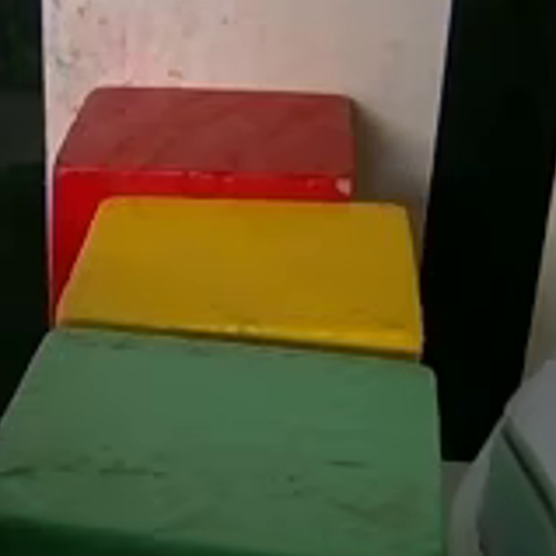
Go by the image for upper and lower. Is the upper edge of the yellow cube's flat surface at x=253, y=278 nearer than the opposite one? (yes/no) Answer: no
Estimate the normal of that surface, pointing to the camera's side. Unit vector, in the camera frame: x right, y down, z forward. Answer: x=0.06, y=-0.93, z=-0.35
